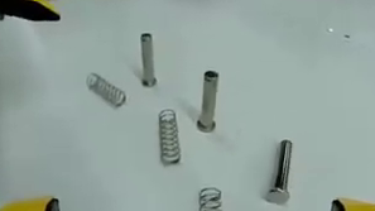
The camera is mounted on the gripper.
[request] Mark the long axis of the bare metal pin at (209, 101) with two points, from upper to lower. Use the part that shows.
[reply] (212, 71) and (205, 132)
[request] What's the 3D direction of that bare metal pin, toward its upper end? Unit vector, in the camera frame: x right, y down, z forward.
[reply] x=0.03, y=-0.74, z=-0.67
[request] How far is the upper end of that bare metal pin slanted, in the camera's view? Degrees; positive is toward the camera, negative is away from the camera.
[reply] 42
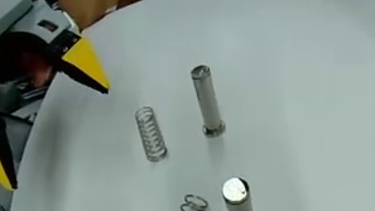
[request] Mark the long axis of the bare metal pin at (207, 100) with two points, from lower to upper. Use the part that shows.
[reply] (216, 136) and (199, 65)
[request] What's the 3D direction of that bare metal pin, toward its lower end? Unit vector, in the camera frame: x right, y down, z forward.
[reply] x=0.25, y=0.70, z=0.67
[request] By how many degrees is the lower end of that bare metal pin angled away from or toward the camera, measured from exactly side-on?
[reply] 43 degrees away from the camera
